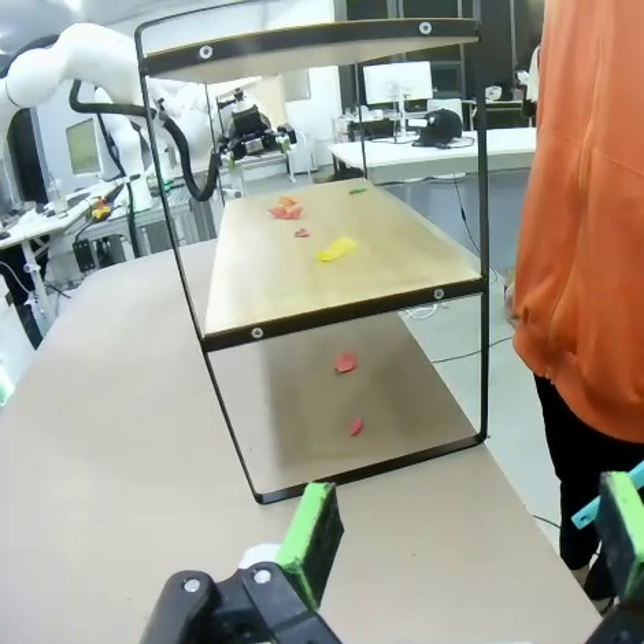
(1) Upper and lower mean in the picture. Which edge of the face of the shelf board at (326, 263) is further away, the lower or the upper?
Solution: Upper.
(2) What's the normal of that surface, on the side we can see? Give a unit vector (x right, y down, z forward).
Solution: (-0.16, -0.87, -0.46)
